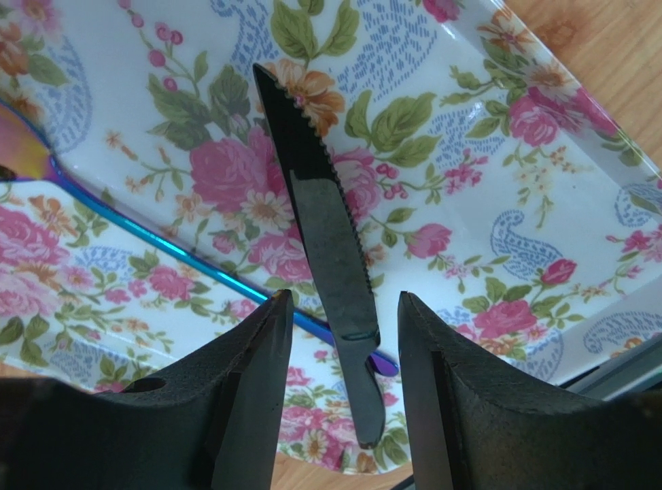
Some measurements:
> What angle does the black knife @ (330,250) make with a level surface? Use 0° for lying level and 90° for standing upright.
2°
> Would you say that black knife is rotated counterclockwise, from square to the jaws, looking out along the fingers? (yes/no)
yes
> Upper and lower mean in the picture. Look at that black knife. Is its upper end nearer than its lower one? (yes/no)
yes
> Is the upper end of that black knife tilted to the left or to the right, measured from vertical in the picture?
left
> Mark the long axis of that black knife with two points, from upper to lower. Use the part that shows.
(277,58) and (383,442)
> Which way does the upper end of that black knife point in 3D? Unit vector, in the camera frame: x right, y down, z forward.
[-0.21, -0.77, -0.61]
